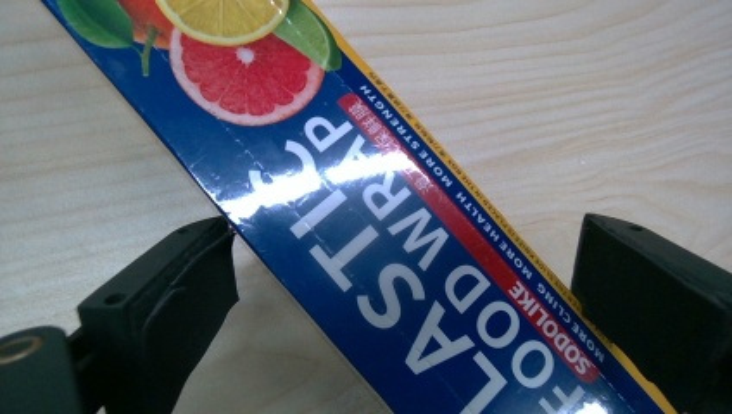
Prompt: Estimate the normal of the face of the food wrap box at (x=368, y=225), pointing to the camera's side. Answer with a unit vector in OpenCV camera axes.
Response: [0.17, -0.19, -0.97]

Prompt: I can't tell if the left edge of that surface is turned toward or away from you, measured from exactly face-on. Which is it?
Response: Toward

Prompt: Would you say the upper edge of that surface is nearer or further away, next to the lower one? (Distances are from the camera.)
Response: Further away

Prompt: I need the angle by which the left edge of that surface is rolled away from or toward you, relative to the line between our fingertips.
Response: 10° toward

